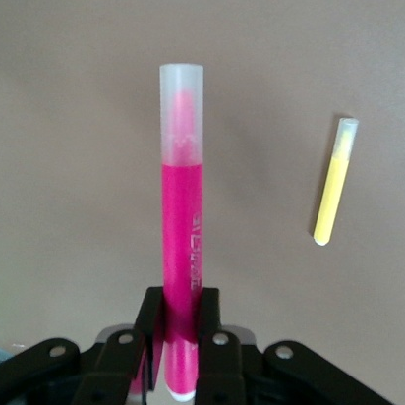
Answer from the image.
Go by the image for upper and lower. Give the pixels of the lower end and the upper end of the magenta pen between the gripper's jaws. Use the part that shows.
(181, 400) and (183, 64)

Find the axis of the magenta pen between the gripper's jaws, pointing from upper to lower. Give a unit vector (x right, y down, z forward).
(-0.01, 0.97, 0.23)

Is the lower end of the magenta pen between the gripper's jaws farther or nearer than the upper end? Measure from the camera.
farther

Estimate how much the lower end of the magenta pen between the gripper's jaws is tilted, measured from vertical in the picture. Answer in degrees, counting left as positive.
0

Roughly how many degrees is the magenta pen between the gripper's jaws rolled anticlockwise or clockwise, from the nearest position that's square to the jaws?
clockwise by 2 degrees

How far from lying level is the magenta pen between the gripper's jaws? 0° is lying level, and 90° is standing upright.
22 degrees

